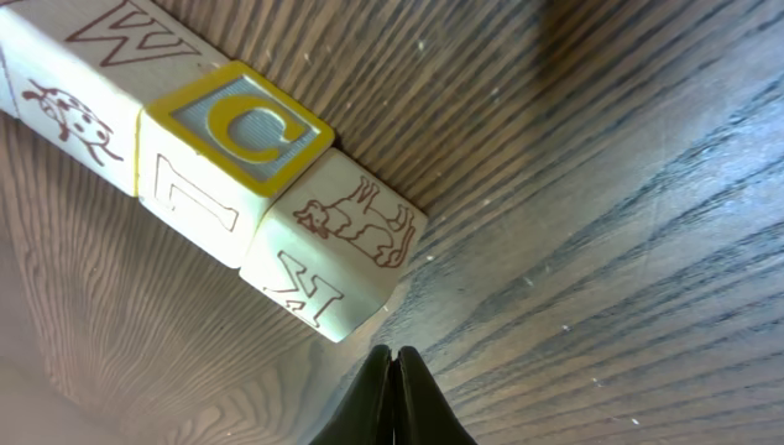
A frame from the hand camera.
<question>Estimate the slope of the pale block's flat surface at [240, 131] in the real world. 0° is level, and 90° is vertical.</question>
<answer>88°</answer>
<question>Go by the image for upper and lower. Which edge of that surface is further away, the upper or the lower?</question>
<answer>The upper edge</answer>
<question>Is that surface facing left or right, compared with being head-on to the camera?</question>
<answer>Right</answer>
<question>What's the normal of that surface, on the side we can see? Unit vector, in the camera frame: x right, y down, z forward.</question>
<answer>[0.46, -0.50, -0.73]</answer>
